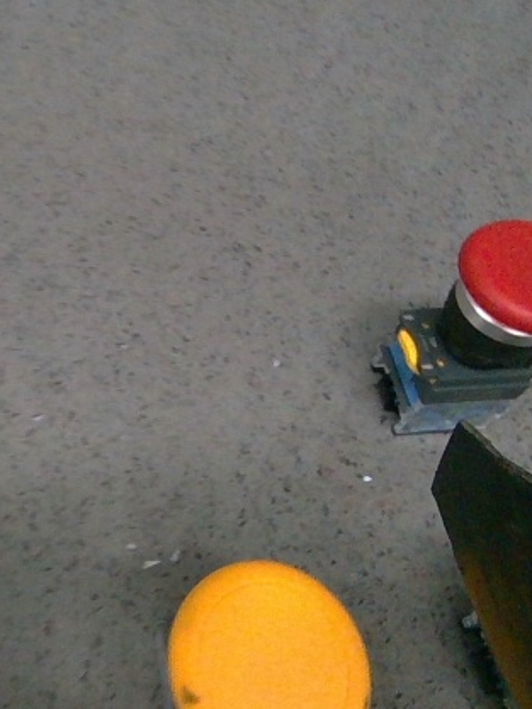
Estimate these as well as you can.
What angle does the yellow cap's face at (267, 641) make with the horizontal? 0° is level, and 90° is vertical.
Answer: 1°
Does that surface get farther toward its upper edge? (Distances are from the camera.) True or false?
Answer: true
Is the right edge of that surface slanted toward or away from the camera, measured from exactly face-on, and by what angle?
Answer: 13° away from the camera
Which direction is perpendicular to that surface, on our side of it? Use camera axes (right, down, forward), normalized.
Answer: (0.20, -0.56, -0.80)
